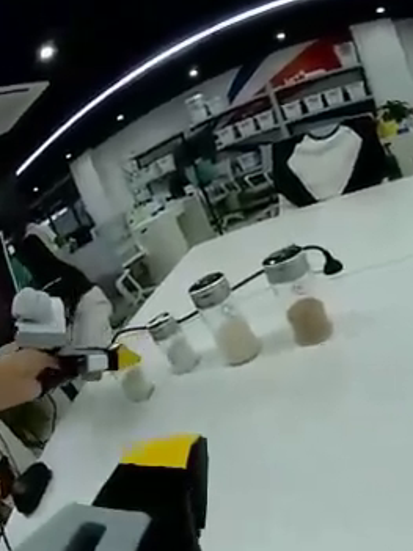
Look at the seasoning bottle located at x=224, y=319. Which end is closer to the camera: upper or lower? Upper.
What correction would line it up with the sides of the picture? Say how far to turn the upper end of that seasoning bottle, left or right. Turn it 31 degrees right.
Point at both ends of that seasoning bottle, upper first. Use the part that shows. x=201, y=278 and x=249, y=360
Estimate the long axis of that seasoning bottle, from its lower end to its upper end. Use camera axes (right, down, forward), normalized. [-0.47, -0.84, -0.26]
